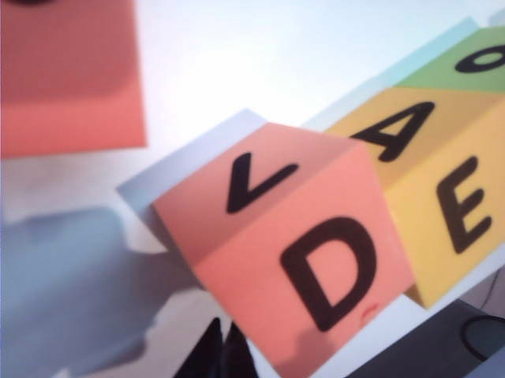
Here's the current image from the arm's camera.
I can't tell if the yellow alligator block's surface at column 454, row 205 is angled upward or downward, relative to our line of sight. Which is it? Down
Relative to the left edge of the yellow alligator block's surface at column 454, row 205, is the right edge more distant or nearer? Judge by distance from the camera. More distant
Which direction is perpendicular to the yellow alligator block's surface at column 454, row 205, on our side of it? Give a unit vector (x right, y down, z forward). x=0.39, y=0.25, z=-0.89
